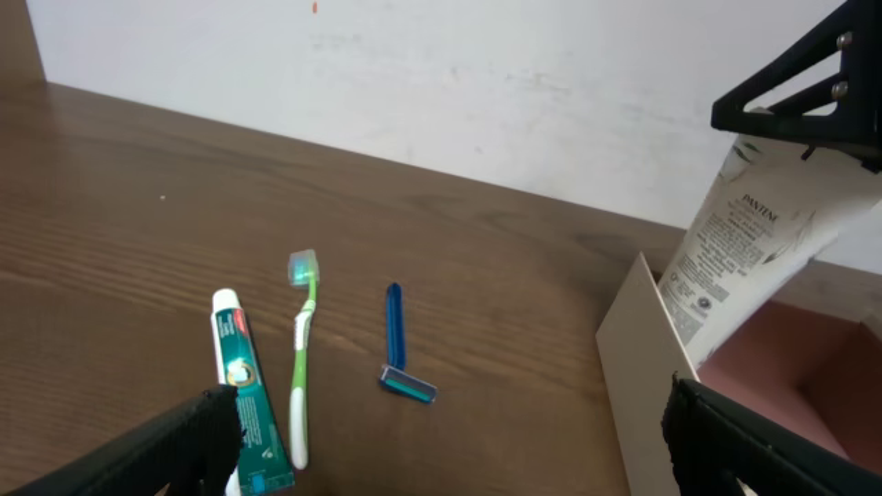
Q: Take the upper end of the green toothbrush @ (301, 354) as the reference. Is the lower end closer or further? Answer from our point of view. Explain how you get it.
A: Ends: lower (294, 469); upper (309, 249)
Axis, upper to lower (right, down, forward): x=0.19, y=0.57, z=-0.80
Result: closer
